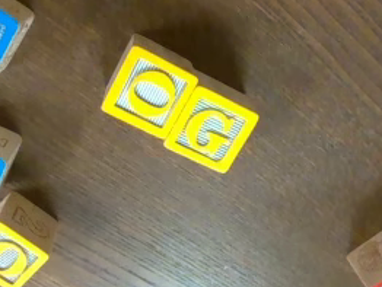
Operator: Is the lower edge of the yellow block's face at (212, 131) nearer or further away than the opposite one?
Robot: Further away.
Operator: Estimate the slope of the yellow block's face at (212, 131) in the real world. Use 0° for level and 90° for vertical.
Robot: 3°.
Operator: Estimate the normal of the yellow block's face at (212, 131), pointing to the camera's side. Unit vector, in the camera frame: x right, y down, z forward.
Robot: [0.09, 0.40, -0.91]
